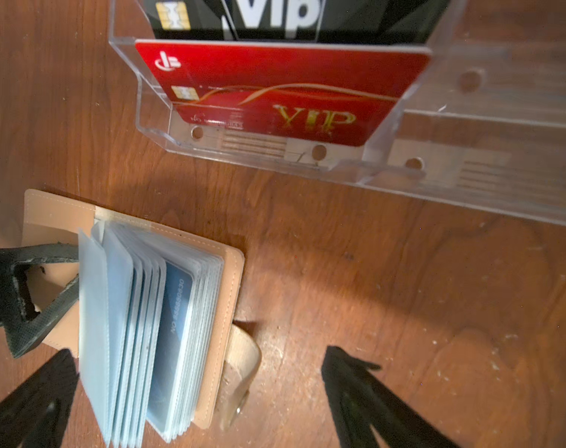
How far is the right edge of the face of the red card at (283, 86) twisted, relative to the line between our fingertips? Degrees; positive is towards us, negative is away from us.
14
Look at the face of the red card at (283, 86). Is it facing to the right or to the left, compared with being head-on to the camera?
Left
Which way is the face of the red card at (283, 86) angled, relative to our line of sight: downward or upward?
Down
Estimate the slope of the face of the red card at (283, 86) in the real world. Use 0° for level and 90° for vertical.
76 degrees
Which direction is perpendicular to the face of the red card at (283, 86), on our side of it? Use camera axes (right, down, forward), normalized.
[-0.22, 0.97, -0.11]
